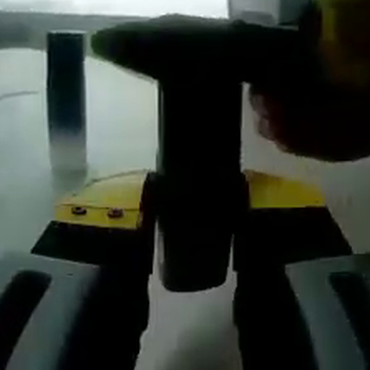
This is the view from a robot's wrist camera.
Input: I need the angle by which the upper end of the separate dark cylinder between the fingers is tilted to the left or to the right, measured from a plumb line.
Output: Left by 1°.
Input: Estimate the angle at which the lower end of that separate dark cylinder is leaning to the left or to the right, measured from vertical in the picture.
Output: Left by 1°.
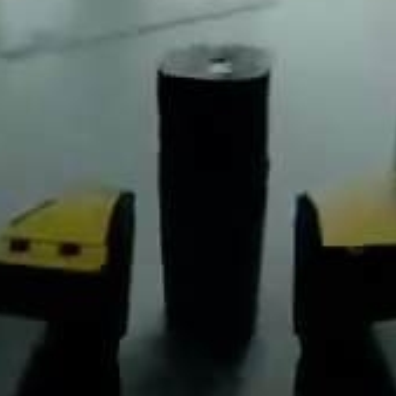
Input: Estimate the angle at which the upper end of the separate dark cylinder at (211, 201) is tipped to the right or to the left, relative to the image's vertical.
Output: Right by 1°.
